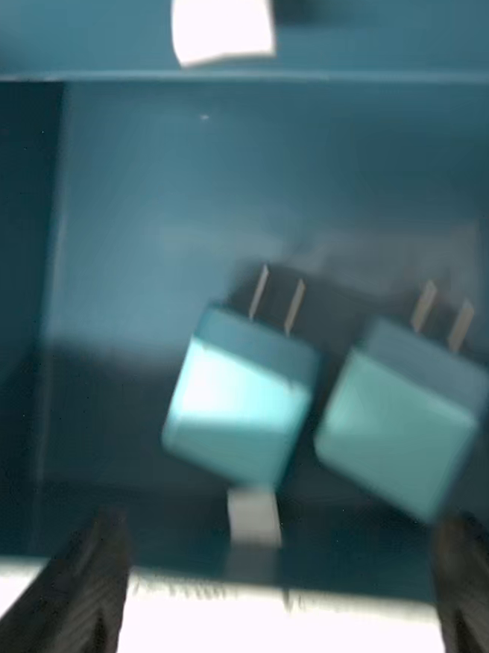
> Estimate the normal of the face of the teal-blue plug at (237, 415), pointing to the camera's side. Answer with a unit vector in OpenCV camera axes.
(-0.14, 0.15, -0.98)
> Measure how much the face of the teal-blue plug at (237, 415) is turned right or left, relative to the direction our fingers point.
Left by 2°.
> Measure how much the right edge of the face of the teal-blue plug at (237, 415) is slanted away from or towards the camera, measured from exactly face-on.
Towards by 9°.
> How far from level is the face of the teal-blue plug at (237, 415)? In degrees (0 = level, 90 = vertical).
12°.
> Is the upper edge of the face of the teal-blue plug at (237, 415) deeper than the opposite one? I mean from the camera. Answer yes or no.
No.
